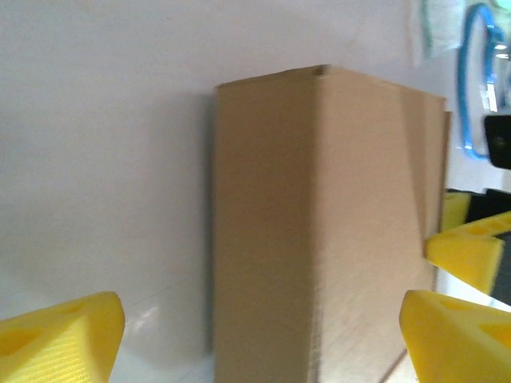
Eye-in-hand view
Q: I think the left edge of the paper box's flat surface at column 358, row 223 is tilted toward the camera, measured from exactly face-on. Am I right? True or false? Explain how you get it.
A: Normal (right, down, forward): (0.71, 0.13, -0.69)
Result: True
